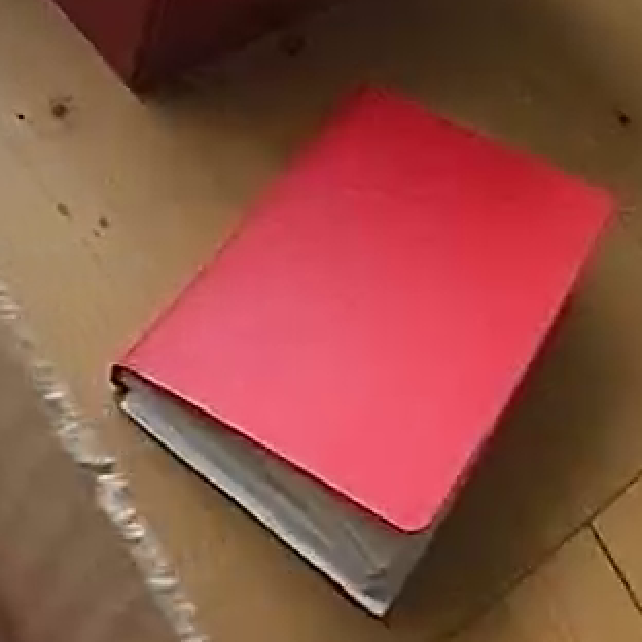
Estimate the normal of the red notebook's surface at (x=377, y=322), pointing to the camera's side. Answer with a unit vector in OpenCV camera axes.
x=0.11, y=-0.62, z=-0.78
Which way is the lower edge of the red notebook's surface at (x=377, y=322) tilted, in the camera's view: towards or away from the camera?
Towards the camera
